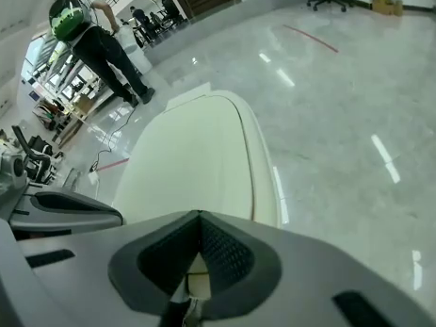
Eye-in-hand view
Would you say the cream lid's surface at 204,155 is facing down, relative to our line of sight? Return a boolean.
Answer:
false
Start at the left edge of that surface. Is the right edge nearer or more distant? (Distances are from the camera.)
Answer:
nearer
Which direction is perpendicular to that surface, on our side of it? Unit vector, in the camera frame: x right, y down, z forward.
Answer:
x=-0.37, y=-0.43, z=-0.82
